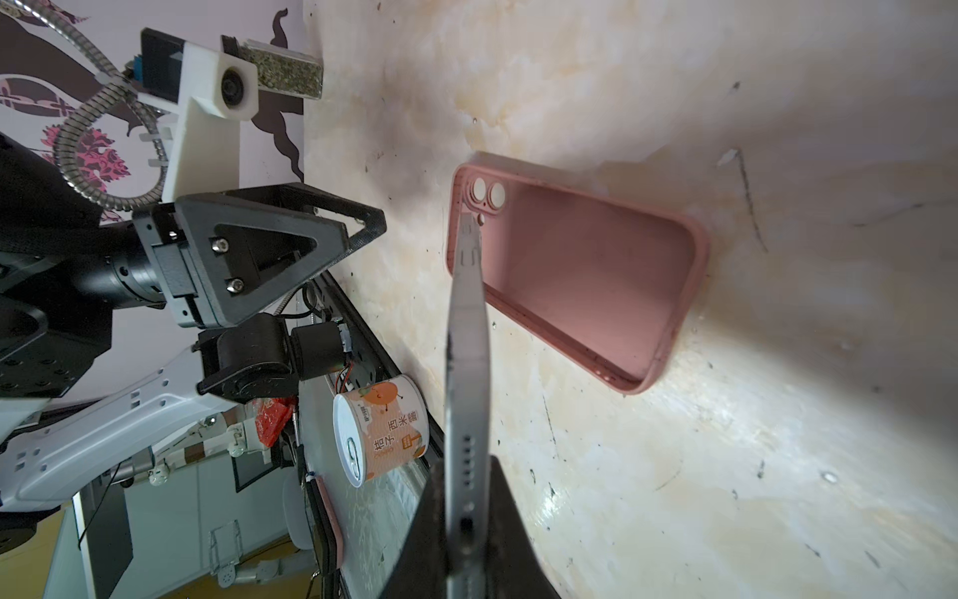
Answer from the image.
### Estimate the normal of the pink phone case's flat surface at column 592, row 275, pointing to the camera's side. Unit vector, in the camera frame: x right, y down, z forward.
(-0.77, 0.14, -0.63)

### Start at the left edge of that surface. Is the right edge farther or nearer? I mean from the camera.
Nearer.

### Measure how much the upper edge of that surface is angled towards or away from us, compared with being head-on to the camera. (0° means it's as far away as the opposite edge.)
Towards by 6 deg.

